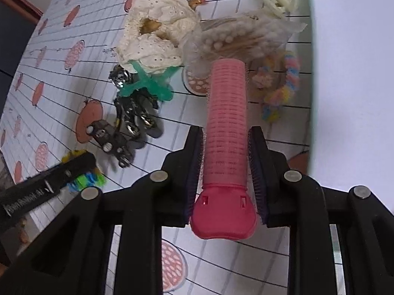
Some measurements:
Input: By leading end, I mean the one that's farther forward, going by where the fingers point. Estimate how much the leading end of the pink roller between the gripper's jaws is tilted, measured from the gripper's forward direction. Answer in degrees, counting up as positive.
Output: 33
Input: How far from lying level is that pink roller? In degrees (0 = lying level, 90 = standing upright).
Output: 15 degrees
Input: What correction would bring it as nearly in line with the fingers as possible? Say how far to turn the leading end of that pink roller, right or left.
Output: turn it left by 3 degrees
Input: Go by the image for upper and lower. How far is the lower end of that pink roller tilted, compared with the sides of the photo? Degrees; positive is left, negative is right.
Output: 2
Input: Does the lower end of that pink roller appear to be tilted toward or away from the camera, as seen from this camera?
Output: toward
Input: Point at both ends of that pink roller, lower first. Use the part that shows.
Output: 221,239 and 229,58
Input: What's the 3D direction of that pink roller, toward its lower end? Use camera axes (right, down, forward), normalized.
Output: x=-0.10, y=0.92, z=-0.39
